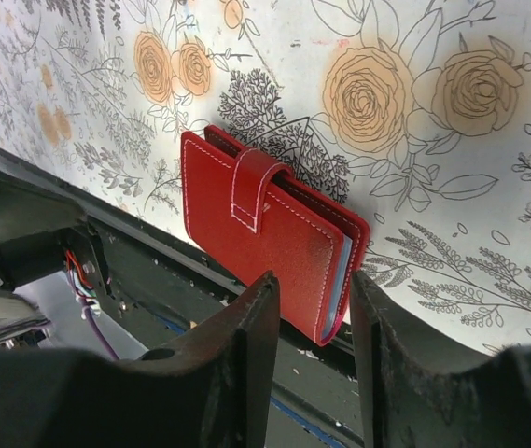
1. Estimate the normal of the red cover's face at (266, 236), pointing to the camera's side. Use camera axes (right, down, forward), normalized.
(-0.73, 0.36, -0.58)
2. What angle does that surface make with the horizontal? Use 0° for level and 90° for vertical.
2 degrees
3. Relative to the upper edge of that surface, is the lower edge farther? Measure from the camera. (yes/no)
Yes
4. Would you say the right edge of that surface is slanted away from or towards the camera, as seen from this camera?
Towards the camera
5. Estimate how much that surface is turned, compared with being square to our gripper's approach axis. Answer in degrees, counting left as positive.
42
